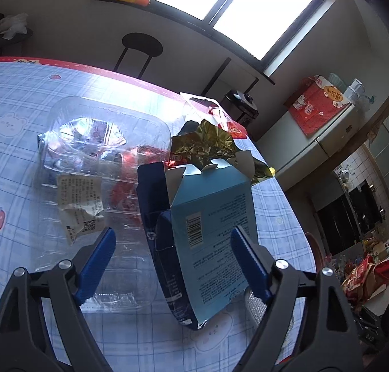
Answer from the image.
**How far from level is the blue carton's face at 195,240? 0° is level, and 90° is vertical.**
29°

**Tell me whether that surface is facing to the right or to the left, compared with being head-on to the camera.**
Right

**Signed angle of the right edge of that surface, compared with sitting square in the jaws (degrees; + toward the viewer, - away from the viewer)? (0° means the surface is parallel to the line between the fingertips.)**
-29

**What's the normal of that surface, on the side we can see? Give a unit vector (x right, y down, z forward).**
(0.59, -0.04, -0.81)

